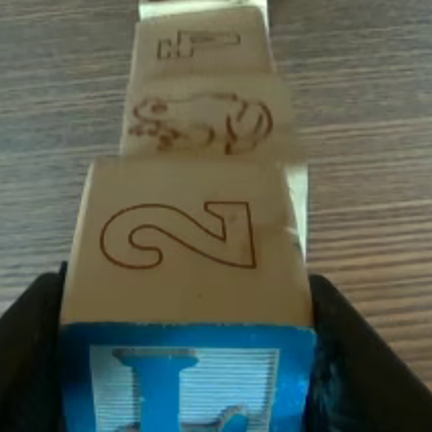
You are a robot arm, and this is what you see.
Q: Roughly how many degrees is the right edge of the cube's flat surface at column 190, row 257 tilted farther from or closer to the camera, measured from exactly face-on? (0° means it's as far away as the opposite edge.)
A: farther by 3°
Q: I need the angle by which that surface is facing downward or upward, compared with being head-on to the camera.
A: up by 40°
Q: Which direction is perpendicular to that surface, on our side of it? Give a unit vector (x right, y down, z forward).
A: x=0.07, y=-0.69, z=-0.72
